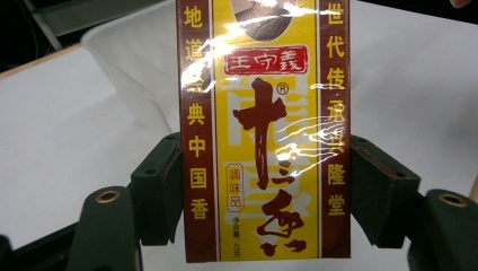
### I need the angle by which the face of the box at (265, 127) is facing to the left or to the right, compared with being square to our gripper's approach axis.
right by 1 degree

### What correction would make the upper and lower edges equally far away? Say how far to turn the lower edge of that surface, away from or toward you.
turn it toward me by 1 degree

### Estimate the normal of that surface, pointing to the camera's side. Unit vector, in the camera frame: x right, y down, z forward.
x=0.01, y=0.04, z=-1.00

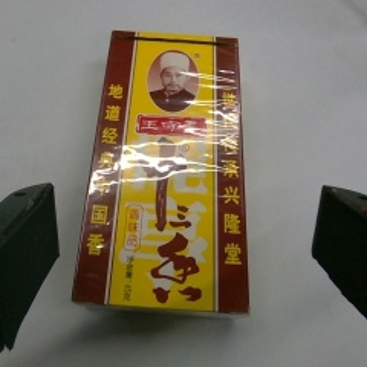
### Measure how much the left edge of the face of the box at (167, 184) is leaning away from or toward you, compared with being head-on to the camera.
toward by 4 degrees

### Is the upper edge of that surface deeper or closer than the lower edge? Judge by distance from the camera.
deeper

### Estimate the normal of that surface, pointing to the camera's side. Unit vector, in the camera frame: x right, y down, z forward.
x=0.10, y=-0.39, z=-0.92

